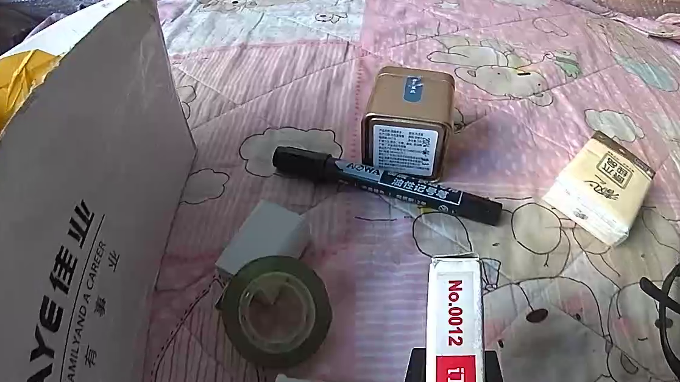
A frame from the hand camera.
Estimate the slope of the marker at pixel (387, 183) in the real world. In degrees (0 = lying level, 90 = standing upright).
1 degree

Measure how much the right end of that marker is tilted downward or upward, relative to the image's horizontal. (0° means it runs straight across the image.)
15 degrees down

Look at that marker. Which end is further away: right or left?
left

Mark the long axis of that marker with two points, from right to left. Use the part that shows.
(500, 216) and (273, 154)

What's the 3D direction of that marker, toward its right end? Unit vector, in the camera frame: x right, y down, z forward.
(0.93, 0.26, -0.25)

